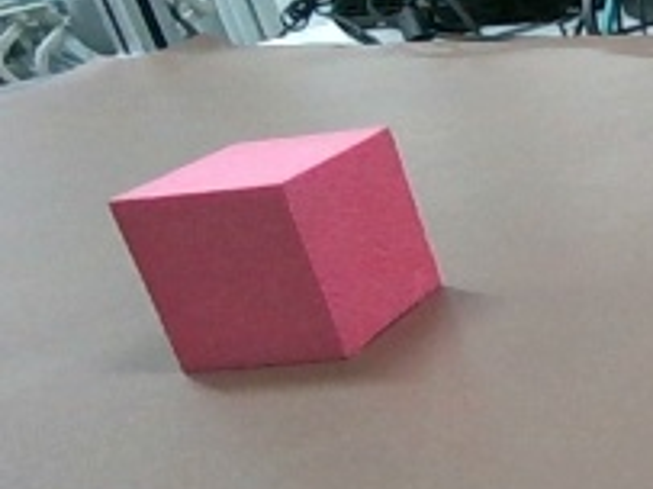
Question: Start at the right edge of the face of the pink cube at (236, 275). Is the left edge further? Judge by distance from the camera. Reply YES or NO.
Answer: YES

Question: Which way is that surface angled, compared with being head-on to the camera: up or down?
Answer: down

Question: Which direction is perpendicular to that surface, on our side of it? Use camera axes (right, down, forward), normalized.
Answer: x=-0.53, y=0.37, z=-0.77

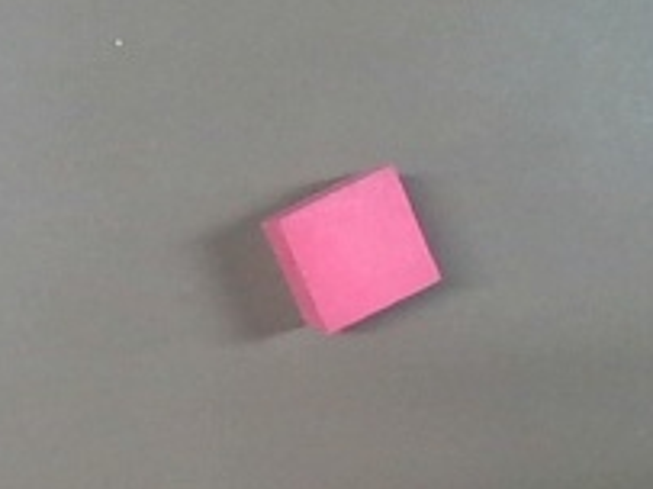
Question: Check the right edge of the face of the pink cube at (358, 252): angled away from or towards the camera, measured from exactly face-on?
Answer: away

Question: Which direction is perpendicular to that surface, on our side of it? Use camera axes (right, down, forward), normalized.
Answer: x=0.17, y=0.01, z=-0.99

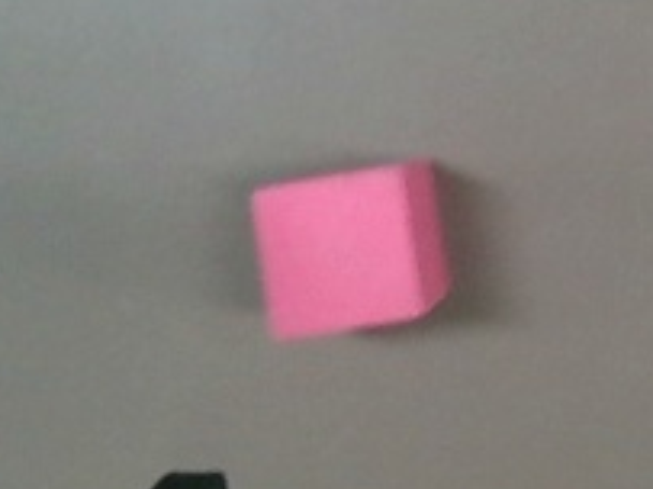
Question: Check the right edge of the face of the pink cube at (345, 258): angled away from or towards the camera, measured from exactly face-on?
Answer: towards

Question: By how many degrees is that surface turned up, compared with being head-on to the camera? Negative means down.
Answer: -8

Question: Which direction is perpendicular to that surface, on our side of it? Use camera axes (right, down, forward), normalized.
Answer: x=-0.27, y=0.12, z=-0.96

